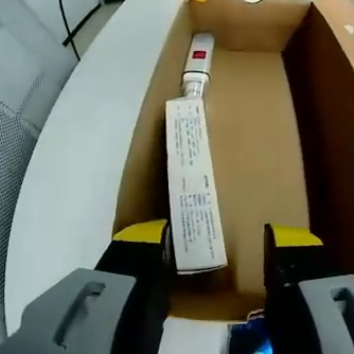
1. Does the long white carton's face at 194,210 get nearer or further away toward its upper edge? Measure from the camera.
Further away
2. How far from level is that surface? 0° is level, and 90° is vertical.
2°
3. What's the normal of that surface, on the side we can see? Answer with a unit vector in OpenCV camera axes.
x=-0.12, y=-0.40, z=-0.91
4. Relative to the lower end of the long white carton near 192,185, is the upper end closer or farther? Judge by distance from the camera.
Farther
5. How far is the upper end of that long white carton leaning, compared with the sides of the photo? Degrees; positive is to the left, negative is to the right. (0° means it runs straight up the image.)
6
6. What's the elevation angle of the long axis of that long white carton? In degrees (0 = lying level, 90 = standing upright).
1°
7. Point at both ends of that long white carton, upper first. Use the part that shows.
185,97 and 202,272
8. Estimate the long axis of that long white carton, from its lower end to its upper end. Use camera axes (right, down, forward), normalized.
x=-0.05, y=-0.92, z=0.39
